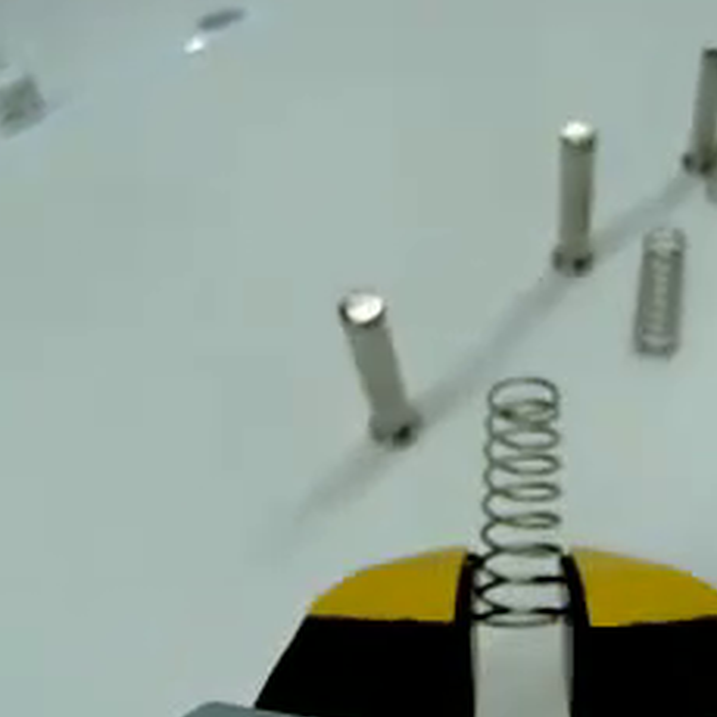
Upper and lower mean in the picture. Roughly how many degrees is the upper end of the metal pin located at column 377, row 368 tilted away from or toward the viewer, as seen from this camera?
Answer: toward by 53 deg
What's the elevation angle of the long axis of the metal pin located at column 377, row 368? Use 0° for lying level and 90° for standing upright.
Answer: 90 deg
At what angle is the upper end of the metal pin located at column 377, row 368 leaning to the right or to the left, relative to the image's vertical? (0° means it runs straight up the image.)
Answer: left by 16 deg
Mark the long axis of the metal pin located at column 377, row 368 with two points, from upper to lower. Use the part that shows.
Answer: column 356, row 291 and column 400, row 445
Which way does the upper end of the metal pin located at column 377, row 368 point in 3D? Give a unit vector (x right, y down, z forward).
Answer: (-0.19, -0.61, -0.77)
